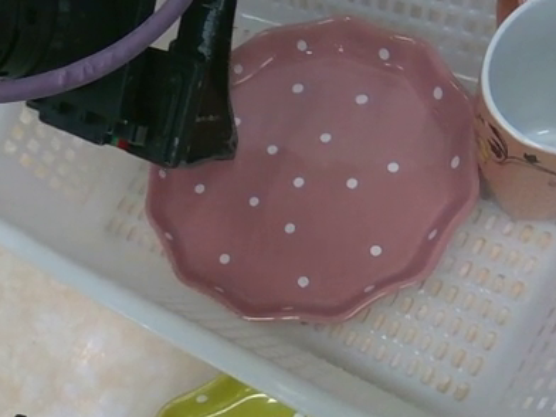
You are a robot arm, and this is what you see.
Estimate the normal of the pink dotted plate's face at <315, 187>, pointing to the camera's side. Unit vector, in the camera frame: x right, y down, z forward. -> [-0.13, -0.41, -0.90]
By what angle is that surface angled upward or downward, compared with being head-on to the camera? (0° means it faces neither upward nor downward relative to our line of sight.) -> 26 degrees up.
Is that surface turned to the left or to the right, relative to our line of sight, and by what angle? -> 5 degrees left.
